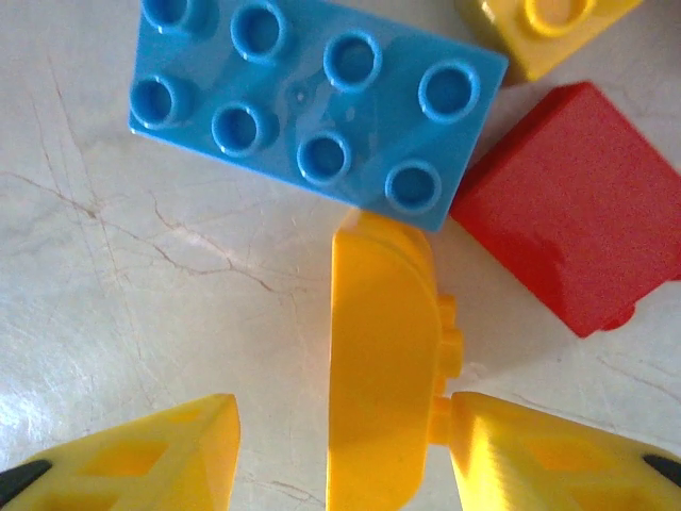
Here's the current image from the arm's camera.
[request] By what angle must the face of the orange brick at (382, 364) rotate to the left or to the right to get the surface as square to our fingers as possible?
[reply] turn it 7° right
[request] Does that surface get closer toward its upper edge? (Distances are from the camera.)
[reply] yes
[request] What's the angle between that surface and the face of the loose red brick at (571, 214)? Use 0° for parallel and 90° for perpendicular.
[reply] 2°
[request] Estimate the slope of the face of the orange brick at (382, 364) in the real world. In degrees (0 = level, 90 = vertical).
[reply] 3°
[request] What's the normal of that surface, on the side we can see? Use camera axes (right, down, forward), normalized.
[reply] x=-0.11, y=0.32, z=-0.94
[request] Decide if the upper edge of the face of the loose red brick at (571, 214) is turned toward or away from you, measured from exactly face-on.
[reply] toward
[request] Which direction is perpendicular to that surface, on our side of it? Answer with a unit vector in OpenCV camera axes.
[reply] x=-0.14, y=0.31, z=-0.94
